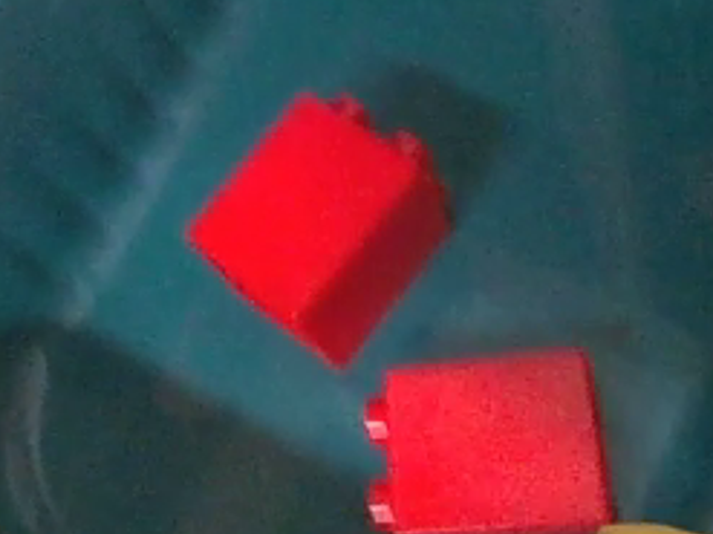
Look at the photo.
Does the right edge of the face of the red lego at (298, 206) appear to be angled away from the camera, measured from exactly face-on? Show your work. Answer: Normal (right, down, forward): (-0.18, -0.36, -0.92)
Result: Nope.
